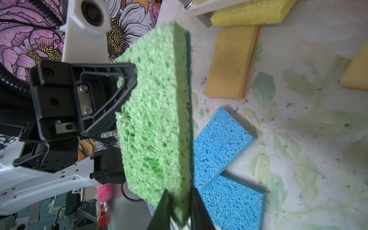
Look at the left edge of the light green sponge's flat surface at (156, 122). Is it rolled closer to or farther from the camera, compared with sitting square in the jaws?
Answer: farther
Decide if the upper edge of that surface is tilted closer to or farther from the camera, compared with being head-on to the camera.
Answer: closer
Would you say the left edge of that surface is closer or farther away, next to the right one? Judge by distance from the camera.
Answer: farther away
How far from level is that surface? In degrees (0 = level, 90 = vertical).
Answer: 18°
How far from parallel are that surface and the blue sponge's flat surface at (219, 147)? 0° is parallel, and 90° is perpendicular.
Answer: 25°
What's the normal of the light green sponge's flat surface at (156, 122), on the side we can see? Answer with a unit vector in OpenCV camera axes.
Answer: (-0.60, 0.11, -0.79)
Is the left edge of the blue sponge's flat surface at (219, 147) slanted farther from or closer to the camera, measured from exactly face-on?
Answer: farther
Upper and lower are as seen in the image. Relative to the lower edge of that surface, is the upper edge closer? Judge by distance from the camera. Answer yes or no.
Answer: no
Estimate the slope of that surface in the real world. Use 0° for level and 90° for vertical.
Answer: 9°
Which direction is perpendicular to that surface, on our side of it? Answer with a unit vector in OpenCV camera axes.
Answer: (-0.71, -0.29, -0.64)
